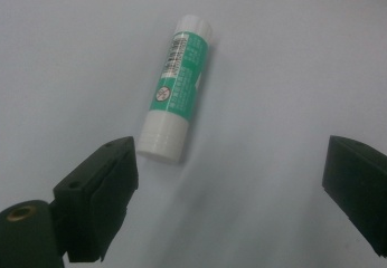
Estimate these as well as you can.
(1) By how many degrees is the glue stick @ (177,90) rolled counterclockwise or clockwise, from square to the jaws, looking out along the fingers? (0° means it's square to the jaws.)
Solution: 15° clockwise
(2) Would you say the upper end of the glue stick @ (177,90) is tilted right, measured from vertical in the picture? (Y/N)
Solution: Y
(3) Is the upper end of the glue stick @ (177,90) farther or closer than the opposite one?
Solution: farther
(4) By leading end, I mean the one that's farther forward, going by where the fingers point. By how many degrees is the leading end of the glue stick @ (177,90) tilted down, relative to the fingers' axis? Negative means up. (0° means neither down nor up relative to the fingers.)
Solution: -58
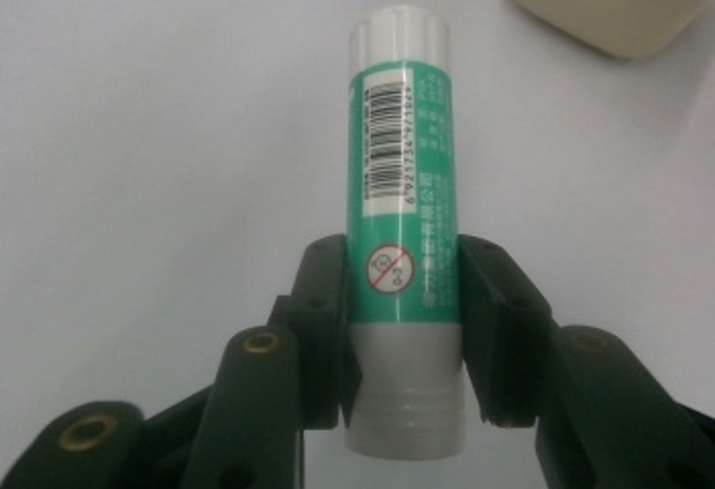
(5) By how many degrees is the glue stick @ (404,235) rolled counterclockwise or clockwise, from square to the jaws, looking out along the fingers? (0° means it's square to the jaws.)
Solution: 0°
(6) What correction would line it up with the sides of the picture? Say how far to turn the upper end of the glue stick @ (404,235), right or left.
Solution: turn it 1° right
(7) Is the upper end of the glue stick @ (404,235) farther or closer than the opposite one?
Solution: farther
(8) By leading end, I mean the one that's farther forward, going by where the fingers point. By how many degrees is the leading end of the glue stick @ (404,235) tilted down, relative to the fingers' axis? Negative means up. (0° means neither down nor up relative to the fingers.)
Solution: -59
